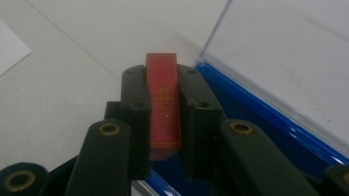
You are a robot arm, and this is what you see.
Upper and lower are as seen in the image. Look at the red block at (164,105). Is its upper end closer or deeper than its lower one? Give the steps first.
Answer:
Ends: upper (161,53); lower (168,160)
Axis, lower to upper (right, down, forward): x=-0.08, y=-0.94, z=0.32
Result: deeper
